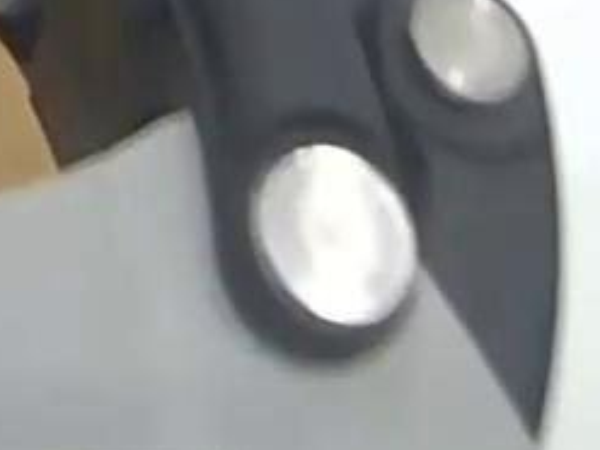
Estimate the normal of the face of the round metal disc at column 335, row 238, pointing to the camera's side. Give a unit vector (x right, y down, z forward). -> [0.27, -0.36, -0.89]
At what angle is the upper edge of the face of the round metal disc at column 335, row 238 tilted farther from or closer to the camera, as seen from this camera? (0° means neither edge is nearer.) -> Farther by 22 deg
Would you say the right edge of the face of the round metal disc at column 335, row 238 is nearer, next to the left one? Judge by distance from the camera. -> No
